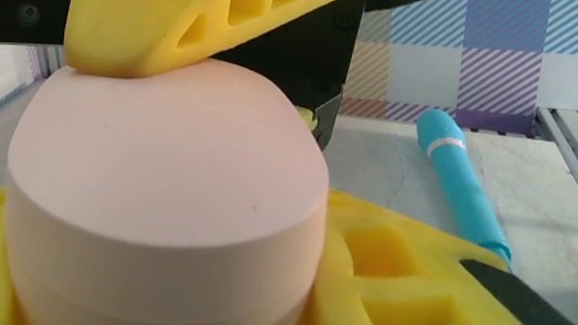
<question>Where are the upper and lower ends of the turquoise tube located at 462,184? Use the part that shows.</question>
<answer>428,109 and 501,269</answer>
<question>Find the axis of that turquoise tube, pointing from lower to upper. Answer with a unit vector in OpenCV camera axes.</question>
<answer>(0.02, -0.61, 0.79)</answer>
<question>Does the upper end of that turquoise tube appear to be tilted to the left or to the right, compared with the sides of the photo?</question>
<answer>left</answer>
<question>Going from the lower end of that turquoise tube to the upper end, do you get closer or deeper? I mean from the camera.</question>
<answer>deeper</answer>
